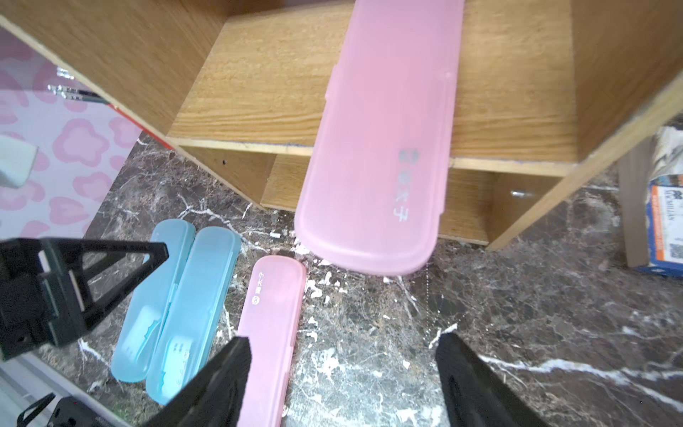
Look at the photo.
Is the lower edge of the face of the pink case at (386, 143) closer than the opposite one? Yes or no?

Yes.

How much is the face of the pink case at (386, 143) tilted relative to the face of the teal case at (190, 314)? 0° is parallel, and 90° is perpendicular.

2 degrees.

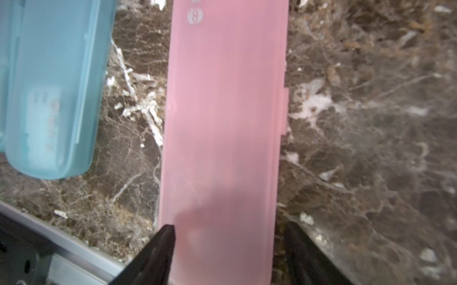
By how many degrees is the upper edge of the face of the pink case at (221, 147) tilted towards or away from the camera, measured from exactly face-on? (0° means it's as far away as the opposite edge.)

0 degrees.

